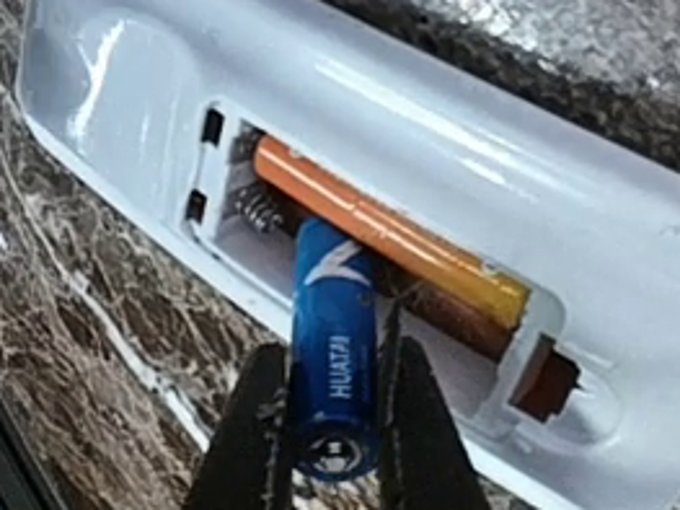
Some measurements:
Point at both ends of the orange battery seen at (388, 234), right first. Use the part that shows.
(523, 314) and (255, 149)
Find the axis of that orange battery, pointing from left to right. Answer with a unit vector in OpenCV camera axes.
x=0.77, y=0.51, z=-0.38
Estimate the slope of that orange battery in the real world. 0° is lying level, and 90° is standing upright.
0 degrees
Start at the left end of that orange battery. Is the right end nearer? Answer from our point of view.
yes
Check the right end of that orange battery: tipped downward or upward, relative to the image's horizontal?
down
